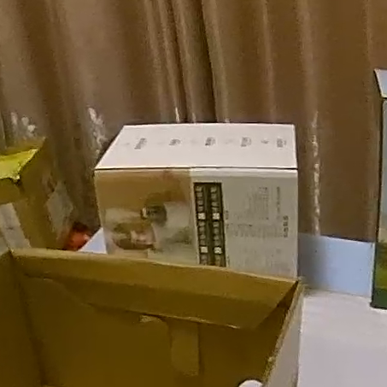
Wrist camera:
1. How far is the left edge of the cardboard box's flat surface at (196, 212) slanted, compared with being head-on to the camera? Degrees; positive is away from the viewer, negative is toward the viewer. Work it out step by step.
Normal (right, down, forward): [-0.13, 0.38, -0.92]
Result: 8
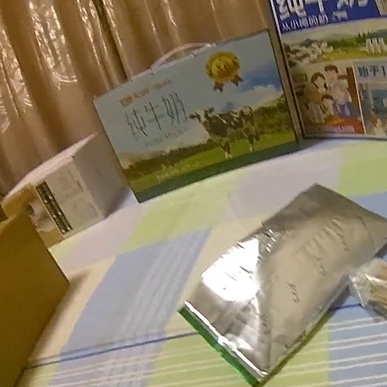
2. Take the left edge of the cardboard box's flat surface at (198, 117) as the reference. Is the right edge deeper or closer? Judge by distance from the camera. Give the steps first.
Normal (right, down, forward): [-0.17, 0.43, -0.89]
Result: Closer
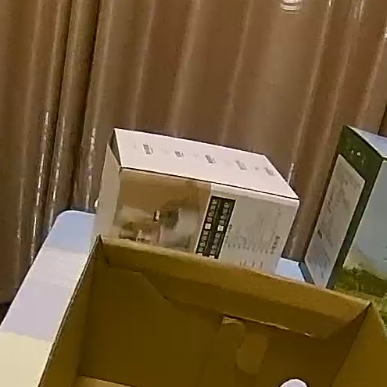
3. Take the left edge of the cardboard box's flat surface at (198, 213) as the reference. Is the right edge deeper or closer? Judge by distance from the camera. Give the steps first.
Normal (right, down, forward): [0.17, 0.36, -0.92]
Result: Deeper
